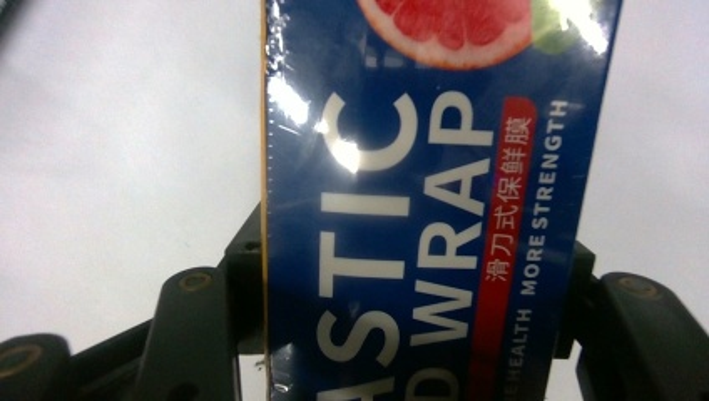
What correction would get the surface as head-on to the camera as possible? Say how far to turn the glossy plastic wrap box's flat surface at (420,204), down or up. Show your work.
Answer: Normal (right, down, forward): (0.01, 0.27, -0.96)
Result: turn it up by 16 degrees
